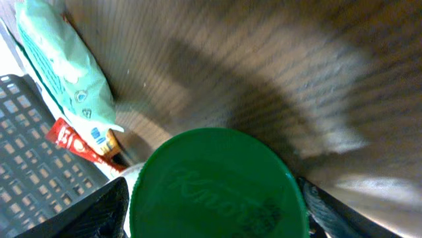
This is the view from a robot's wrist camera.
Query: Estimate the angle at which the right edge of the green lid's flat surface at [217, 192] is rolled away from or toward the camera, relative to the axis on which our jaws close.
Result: 0°.
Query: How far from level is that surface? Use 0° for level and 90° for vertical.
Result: 76°.
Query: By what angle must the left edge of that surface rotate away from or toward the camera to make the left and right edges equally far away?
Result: Turn it 2° away from the camera.
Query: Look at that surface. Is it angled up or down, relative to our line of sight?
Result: Up.
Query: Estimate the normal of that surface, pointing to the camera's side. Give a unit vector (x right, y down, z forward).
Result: [0.01, -0.46, -0.89]
